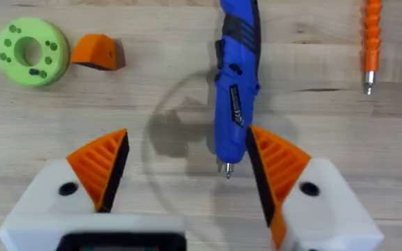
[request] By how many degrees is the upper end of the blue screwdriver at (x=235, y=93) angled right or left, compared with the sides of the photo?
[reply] 6 deg right
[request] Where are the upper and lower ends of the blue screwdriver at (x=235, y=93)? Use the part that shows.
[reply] (x=245, y=0) and (x=225, y=178)
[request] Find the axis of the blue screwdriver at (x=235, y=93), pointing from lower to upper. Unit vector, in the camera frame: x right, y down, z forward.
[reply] (0.11, -0.99, -0.06)
